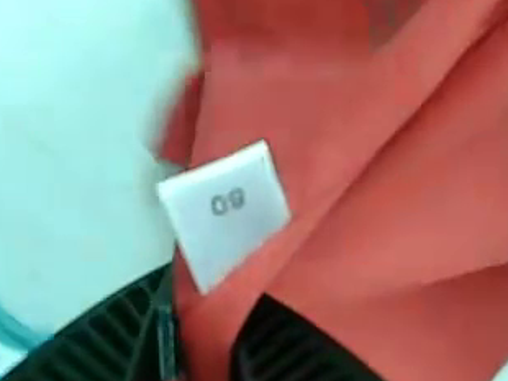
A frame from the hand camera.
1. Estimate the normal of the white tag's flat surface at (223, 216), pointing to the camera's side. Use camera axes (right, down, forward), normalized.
x=0.20, y=0.12, z=-0.97
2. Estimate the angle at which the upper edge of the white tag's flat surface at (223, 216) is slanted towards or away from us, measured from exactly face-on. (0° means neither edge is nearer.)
9° towards.
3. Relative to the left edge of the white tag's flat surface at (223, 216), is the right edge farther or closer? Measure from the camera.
Farther.
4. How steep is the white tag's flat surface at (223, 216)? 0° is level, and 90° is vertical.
18°.
